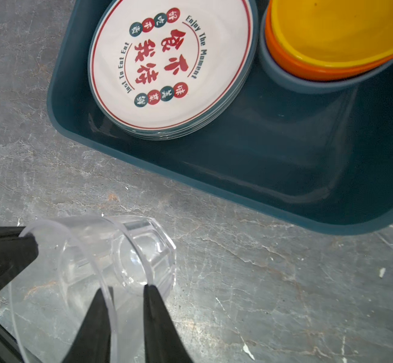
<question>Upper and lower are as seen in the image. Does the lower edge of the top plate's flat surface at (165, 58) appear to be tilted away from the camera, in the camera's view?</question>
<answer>nope</answer>
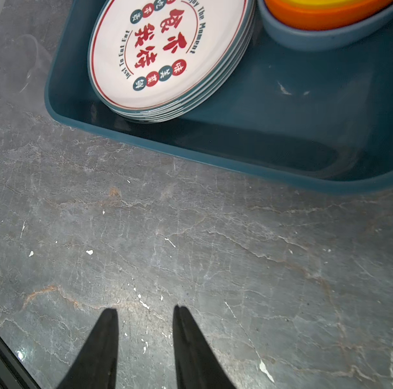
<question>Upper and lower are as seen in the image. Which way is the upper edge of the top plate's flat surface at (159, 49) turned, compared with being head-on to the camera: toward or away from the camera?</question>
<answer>away from the camera</answer>
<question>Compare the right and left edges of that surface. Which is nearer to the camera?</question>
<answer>the right edge</answer>
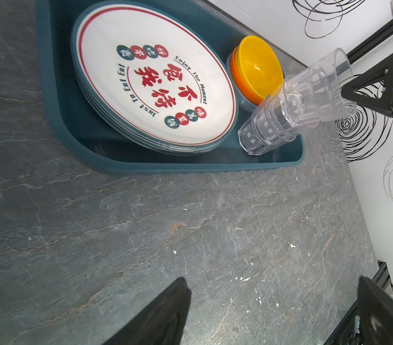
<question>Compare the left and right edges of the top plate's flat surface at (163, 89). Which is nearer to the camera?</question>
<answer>the left edge</answer>
